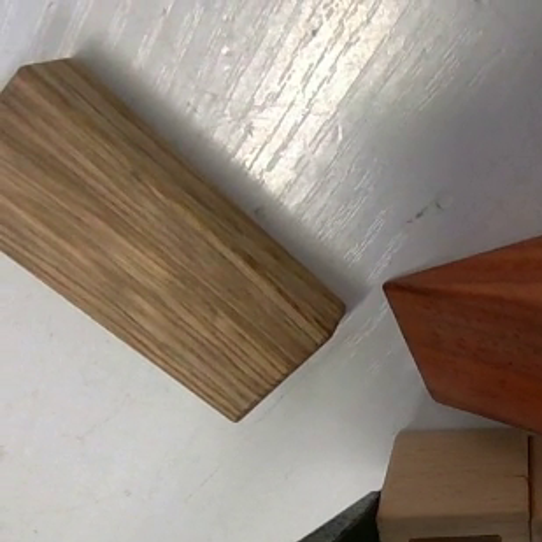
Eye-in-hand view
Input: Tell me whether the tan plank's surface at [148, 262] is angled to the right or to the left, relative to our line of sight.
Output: left
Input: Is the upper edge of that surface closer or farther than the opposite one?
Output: closer
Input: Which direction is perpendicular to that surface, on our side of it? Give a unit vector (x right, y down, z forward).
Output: [-0.28, 0.35, -0.89]
